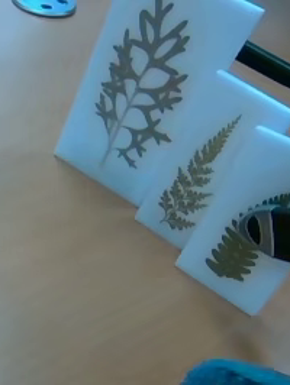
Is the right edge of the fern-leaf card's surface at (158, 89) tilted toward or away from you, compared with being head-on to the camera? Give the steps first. Normal (right, down, forward): [-0.41, 0.19, -0.89]
Result: Toward me
